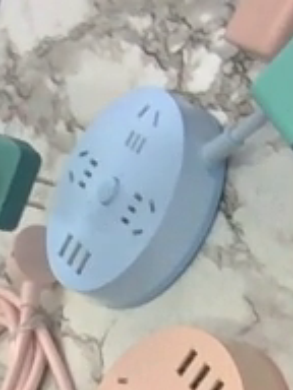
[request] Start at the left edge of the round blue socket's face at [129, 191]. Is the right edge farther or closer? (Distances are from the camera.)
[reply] closer
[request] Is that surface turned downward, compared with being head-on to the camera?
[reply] no
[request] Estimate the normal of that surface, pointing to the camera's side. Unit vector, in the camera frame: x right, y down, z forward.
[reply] (-0.74, -0.35, -0.58)
